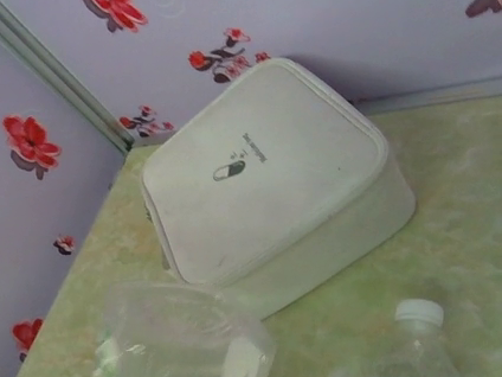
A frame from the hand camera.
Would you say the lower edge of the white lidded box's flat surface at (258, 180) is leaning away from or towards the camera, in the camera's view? towards
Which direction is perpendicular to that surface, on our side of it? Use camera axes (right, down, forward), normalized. (-0.48, -0.56, -0.67)
